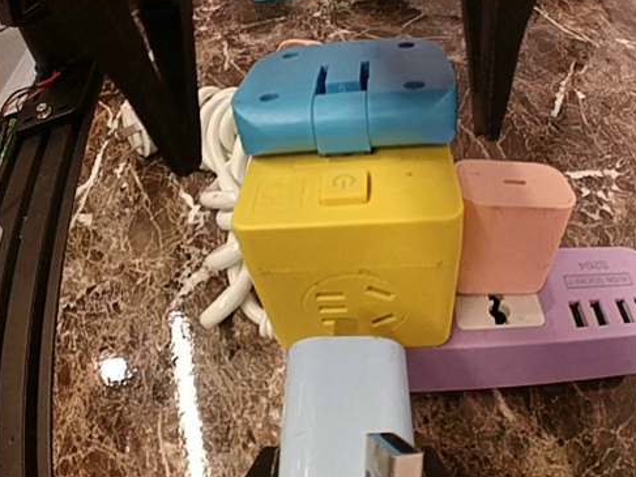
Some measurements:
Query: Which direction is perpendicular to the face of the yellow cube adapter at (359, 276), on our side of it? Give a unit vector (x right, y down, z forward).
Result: x=-0.06, y=0.67, z=-0.74
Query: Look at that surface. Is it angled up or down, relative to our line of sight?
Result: down
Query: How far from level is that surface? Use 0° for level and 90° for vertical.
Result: 76°
